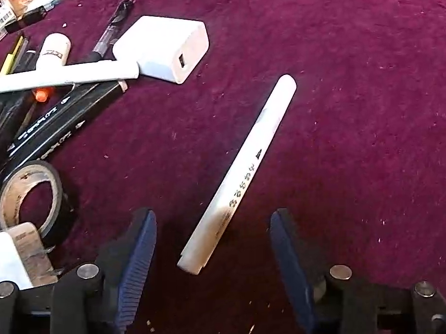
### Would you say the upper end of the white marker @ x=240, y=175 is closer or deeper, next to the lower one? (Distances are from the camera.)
deeper

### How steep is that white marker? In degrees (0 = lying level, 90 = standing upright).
0 degrees

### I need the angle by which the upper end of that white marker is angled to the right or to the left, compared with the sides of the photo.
to the right by 28 degrees

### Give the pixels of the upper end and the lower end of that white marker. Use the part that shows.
x=291, y=76 and x=185, y=271

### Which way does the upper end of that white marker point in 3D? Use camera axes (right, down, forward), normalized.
[0.47, -0.82, 0.34]

